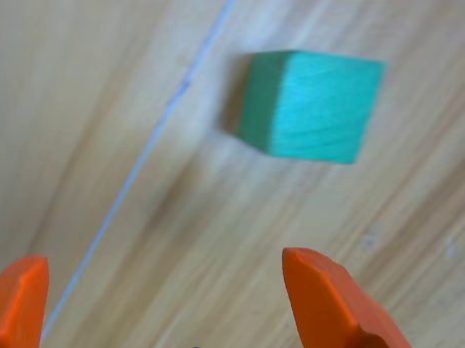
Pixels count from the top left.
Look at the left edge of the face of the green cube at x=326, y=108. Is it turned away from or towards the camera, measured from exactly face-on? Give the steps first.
Normal (right, down, forward): [0.29, 0.21, -0.93]
Result: Towards.

